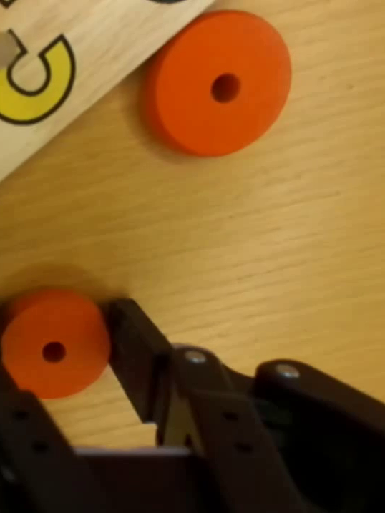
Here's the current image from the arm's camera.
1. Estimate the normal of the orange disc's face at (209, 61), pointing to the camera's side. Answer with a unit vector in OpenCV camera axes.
(0.40, 0.35, -0.85)
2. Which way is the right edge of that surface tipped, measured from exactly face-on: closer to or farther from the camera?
Farther.
